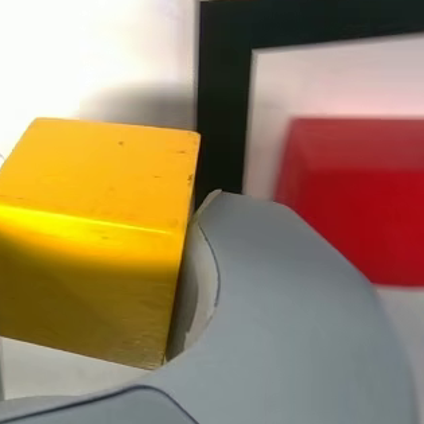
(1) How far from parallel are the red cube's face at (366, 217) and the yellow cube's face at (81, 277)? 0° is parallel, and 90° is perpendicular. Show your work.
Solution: Normal (right, down, forward): x=0.07, y=0.46, z=-0.89
Other normal: x=-0.02, y=0.52, z=-0.86
Result: 7°
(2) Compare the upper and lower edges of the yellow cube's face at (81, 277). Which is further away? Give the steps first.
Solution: Normal (right, down, forward): x=-0.02, y=0.52, z=-0.86
Result: lower
